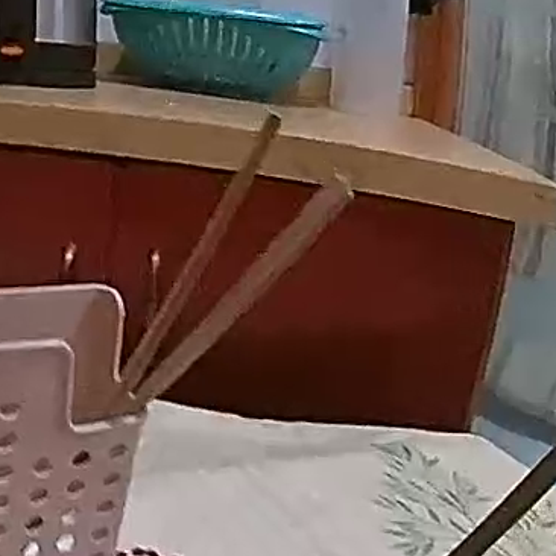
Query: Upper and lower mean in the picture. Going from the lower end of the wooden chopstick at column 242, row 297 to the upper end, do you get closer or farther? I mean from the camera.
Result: closer
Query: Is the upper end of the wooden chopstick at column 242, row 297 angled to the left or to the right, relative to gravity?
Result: to the right
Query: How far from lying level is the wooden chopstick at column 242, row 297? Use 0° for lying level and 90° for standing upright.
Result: 56 degrees
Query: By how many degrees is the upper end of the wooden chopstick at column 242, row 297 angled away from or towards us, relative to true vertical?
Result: towards us by 3 degrees
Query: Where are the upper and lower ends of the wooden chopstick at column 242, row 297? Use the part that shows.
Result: column 347, row 182 and column 132, row 409
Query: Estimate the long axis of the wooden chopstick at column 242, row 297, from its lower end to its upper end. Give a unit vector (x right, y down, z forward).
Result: x=0.69, y=-0.69, z=-0.21
